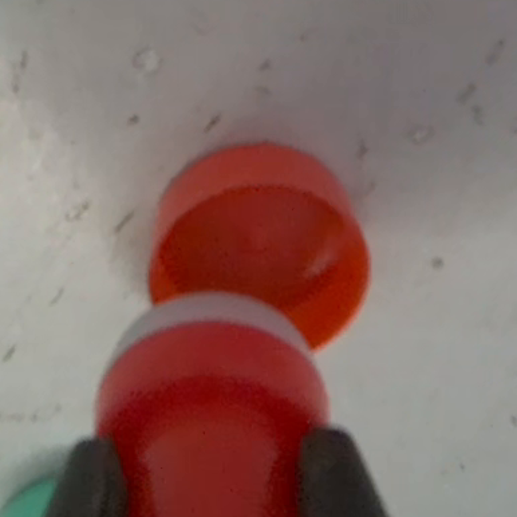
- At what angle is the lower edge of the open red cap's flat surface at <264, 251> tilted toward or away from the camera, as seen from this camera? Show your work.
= Normal (right, down, forward): (0.09, 0.54, -0.84)
Result: Away by 32°.
